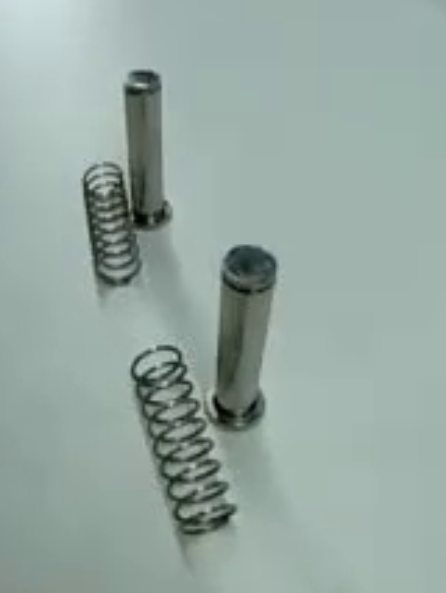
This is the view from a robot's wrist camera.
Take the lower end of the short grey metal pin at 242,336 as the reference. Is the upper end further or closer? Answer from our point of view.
closer
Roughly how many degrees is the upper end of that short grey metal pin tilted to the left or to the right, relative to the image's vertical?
6° right
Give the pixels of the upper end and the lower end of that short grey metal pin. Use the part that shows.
252,246 and 232,427
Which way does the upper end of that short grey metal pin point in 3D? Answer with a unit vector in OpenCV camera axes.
x=0.04, y=-0.67, z=-0.75
